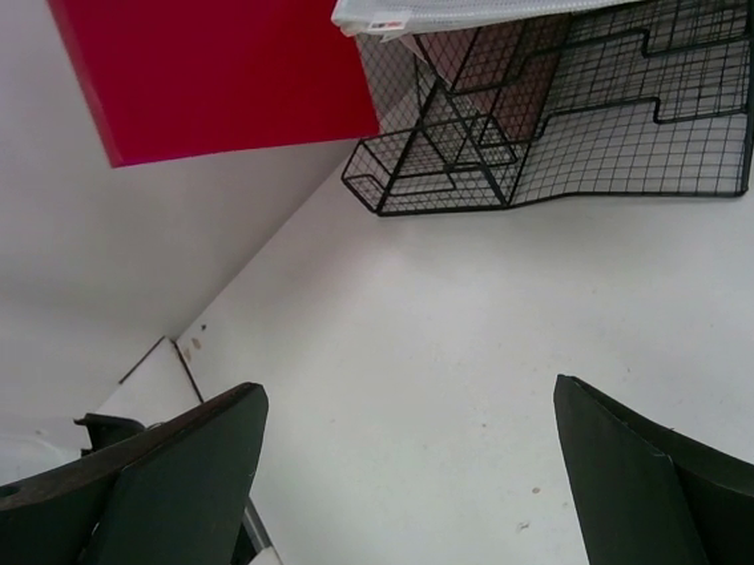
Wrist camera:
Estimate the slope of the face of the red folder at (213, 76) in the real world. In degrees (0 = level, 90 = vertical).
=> 82°
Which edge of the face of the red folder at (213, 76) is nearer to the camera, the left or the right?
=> The left edge
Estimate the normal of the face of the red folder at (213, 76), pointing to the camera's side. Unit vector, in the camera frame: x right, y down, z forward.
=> (0.62, 0.05, -0.78)
